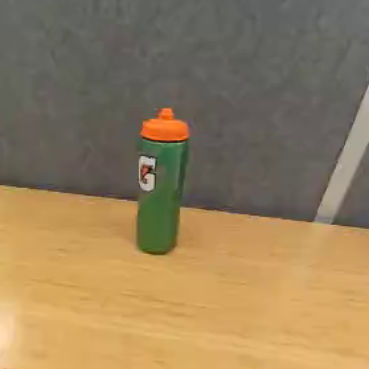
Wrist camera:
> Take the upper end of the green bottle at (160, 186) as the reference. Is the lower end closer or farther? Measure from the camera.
Farther
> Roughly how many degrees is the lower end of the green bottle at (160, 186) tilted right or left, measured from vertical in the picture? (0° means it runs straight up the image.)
Left by 4°
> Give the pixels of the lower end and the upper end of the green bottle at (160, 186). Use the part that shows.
(155, 253) and (165, 108)
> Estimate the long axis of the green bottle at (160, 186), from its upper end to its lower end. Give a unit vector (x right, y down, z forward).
[-0.09, 0.94, 0.32]
